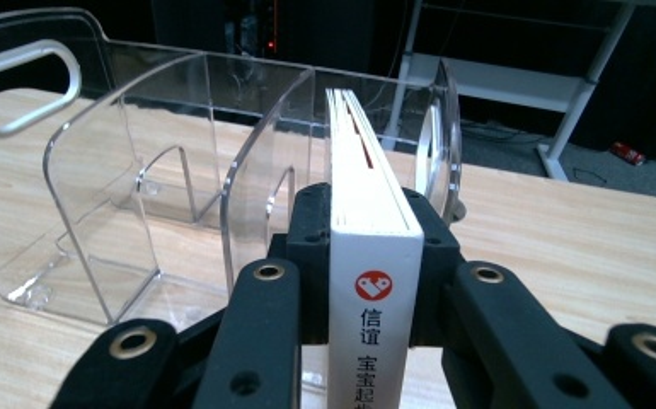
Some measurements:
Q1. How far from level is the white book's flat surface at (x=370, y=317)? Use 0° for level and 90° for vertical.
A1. 73°

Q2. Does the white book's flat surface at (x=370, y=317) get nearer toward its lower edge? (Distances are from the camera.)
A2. no

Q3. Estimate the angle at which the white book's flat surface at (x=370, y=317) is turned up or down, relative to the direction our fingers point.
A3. down by 4°

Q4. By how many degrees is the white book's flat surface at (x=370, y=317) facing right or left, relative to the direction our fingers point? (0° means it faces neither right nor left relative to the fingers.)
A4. right by 2°

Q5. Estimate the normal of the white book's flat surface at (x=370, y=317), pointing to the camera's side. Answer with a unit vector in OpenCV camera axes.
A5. (0.03, 0.37, -0.93)

